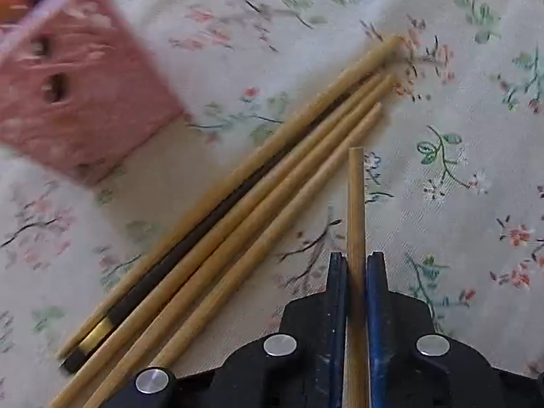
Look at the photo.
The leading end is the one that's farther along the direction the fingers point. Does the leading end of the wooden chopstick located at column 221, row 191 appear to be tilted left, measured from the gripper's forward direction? Nope.
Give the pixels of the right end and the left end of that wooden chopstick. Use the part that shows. column 400, row 36 and column 57, row 357
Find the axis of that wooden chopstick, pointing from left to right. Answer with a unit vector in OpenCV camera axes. [0.73, -0.68, 0.05]
